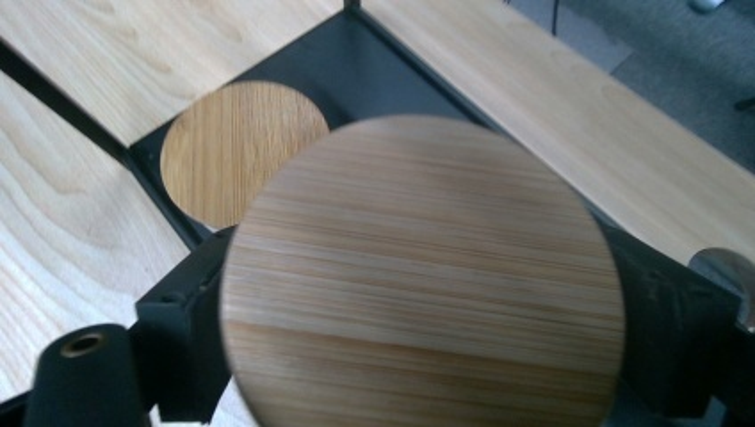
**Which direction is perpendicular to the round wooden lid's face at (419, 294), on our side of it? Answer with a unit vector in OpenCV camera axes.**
[0.06, -0.31, -0.95]

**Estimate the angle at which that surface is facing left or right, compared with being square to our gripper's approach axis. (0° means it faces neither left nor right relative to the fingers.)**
right by 4°

